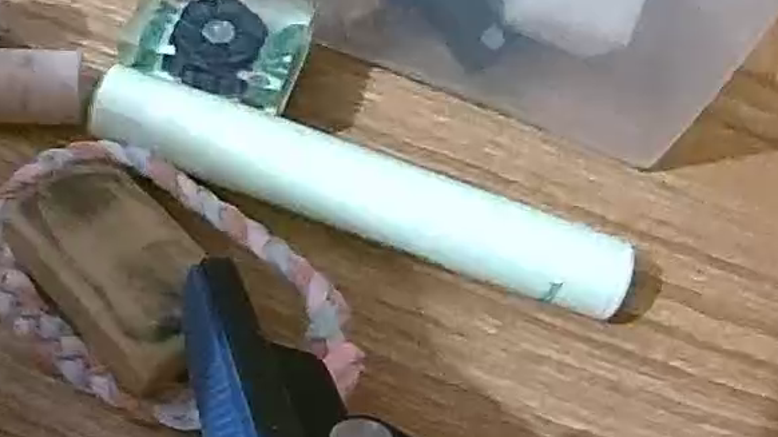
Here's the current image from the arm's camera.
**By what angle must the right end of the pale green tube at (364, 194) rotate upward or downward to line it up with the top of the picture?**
turn it 21° upward

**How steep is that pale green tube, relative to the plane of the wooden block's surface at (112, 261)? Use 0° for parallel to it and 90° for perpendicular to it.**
3°

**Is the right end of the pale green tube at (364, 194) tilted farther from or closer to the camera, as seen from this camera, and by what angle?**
1° farther from the camera

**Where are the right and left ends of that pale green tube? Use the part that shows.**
(627, 294) and (96, 92)

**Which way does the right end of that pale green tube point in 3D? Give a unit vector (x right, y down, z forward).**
(0.93, 0.36, 0.06)

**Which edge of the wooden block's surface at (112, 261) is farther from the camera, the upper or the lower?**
the upper edge

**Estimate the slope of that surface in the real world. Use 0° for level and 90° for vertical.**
3°

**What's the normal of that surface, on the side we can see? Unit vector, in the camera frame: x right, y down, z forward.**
(0.20, -0.52, -0.83)

